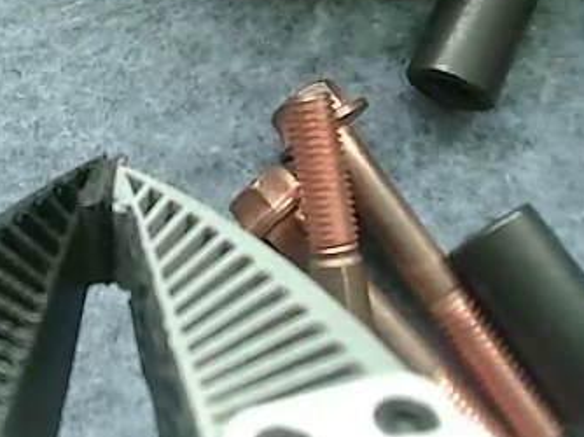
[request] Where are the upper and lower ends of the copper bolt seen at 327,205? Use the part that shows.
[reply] 302,94 and 353,324
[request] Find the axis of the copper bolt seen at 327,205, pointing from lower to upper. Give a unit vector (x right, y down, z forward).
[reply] x=-0.19, y=-0.98, z=-0.07
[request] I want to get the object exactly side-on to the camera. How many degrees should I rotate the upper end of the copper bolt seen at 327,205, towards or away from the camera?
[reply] Turn it 4 degrees away from the camera
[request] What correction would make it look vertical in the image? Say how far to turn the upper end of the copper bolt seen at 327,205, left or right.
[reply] Turn it 13 degrees right
